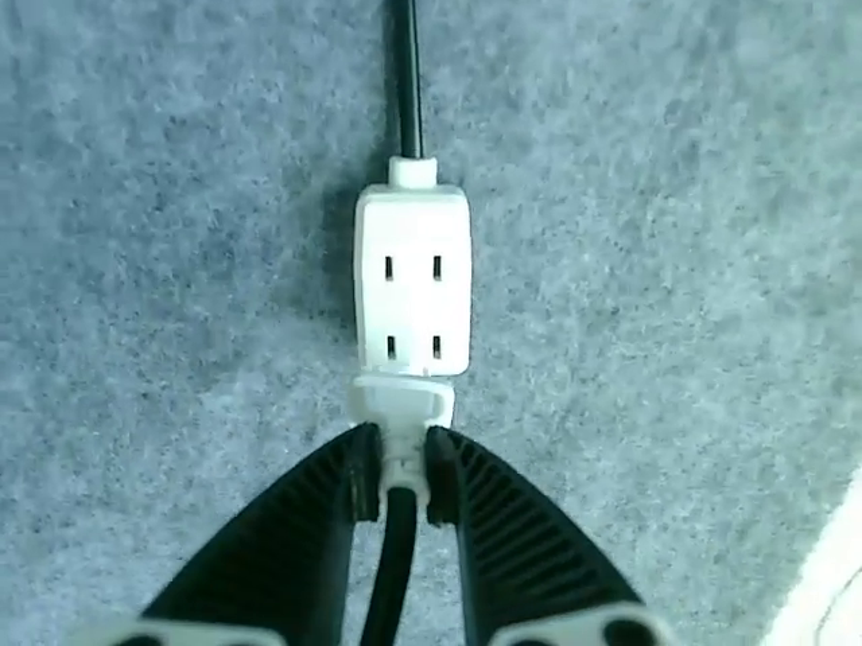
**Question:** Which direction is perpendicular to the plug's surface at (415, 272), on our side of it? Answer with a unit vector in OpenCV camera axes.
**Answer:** [0.13, -0.04, -0.99]

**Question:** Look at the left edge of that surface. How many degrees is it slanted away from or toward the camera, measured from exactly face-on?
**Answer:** Toward by 6°

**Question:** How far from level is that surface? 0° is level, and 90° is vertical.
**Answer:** 26°

